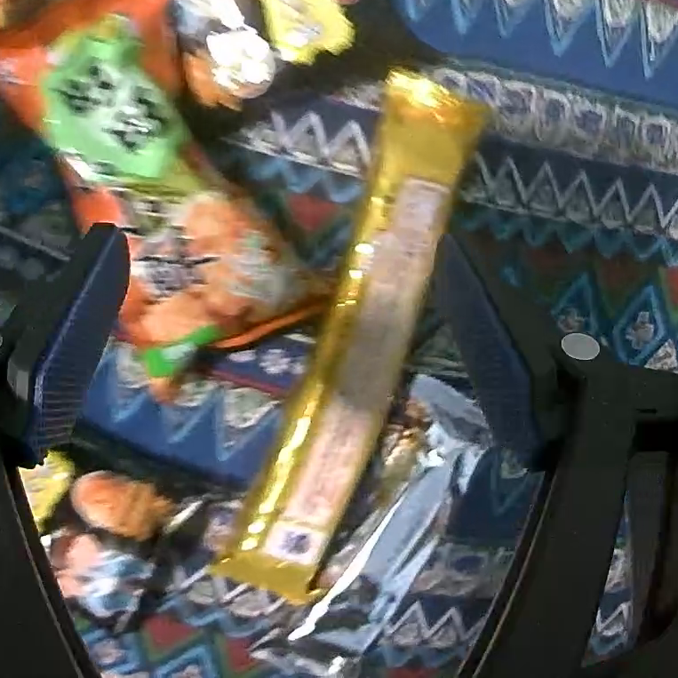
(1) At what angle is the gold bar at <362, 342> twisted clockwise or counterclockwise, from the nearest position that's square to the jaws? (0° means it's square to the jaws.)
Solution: CW by 24 degrees.
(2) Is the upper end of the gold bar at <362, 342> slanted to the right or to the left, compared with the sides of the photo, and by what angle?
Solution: Right by 20 degrees.
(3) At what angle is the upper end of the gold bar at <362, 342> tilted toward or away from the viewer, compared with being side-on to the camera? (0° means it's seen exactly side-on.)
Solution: Toward by 4 degrees.
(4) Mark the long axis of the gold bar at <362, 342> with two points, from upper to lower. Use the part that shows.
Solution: <444, 79> and <255, 589>
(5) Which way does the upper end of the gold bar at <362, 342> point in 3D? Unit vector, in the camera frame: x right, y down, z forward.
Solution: (0.33, -0.94, -0.06)
